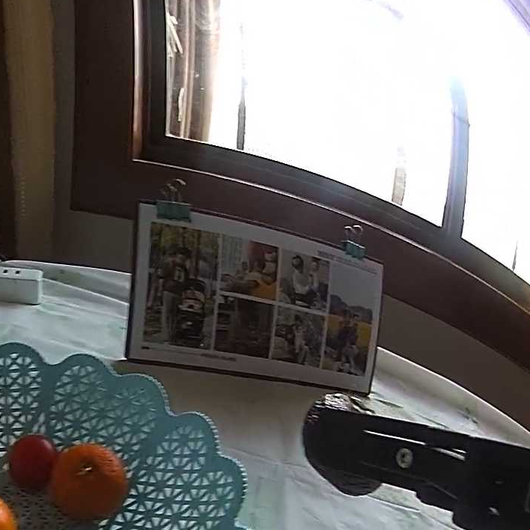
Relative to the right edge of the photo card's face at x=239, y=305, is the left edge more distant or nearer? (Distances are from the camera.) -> nearer
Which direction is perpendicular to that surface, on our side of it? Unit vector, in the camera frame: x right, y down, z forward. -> x=0.48, y=-0.04, z=-0.88
